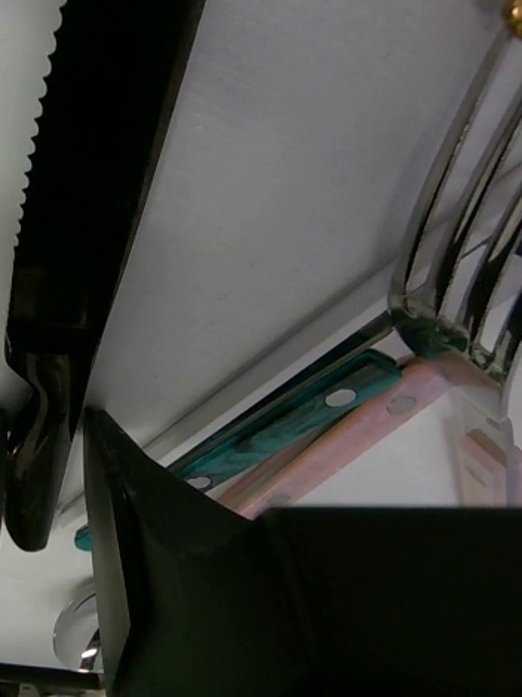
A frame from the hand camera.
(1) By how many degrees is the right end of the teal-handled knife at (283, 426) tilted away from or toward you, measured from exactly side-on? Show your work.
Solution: Ends: right (394, 360); left (180, 486)
Axis, left to right (right, down, forward): (0.72, -0.55, -0.44)
Result: 30° toward me.
